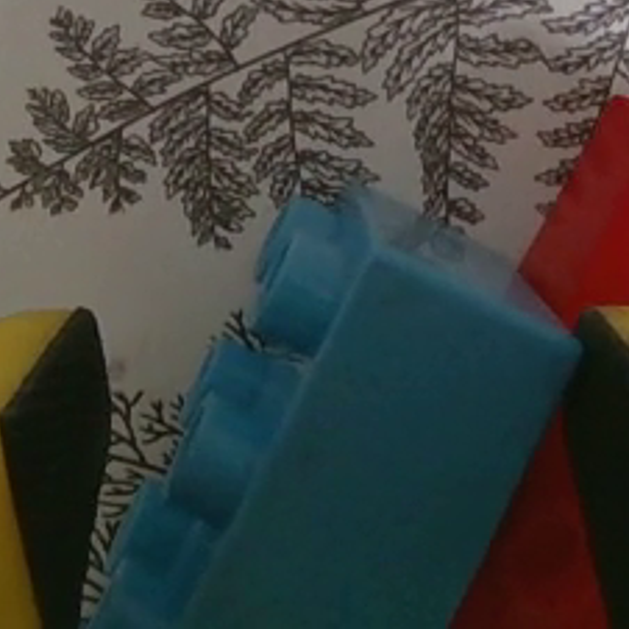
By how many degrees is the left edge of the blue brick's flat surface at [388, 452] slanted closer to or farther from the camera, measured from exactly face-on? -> Closer to the camera by 5°
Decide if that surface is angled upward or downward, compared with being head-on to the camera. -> Downward
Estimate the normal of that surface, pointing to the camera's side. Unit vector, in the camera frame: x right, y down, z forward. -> x=0.01, y=0.28, z=-0.96
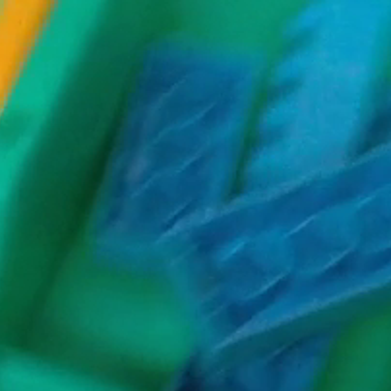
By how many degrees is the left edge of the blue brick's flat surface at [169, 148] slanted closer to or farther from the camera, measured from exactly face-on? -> Closer to the camera by 6°
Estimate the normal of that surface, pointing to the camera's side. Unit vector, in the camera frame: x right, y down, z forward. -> x=0.12, y=-0.54, z=-0.83
